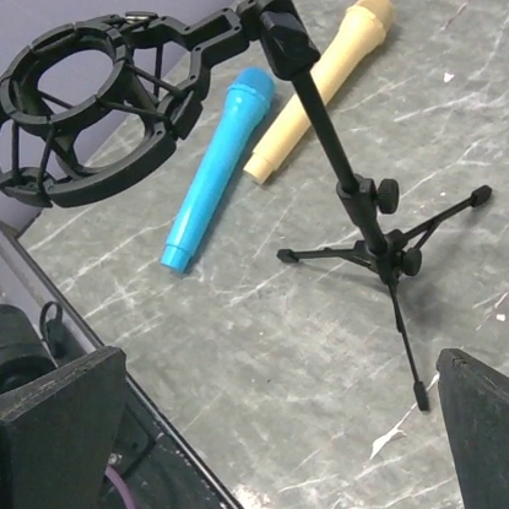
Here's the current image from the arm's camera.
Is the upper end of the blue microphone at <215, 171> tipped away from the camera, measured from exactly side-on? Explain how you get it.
Ends: upper <262, 70>; lower <170, 268>
Axis, lower to upper (right, down, forward): x=0.39, y=-0.90, z=0.21
Result: yes

